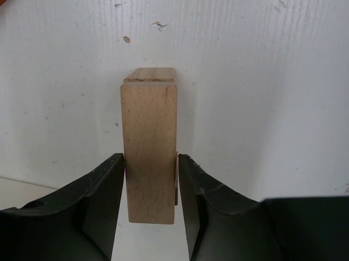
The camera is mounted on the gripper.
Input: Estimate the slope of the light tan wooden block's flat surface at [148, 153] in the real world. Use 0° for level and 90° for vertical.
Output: 1 degree
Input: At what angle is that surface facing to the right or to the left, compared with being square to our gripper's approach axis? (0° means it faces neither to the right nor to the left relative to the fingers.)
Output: 4 degrees to the left
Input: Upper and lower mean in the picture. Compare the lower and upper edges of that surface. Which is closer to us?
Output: the upper edge
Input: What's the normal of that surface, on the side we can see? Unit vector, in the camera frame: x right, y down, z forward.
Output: x=0.01, y=0.34, z=-0.94
